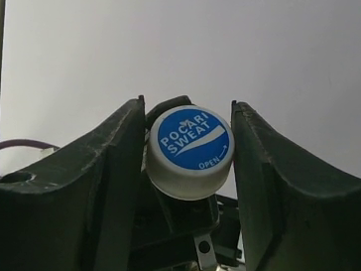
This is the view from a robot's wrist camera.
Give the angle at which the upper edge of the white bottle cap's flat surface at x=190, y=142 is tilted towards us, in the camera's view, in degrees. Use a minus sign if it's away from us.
-29
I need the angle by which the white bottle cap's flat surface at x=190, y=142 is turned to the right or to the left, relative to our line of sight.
2 deg left
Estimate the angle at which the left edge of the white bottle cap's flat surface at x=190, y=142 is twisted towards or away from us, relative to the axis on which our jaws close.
2 deg away
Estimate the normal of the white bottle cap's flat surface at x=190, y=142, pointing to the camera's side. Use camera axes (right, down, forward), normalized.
[-0.05, -0.50, -0.87]
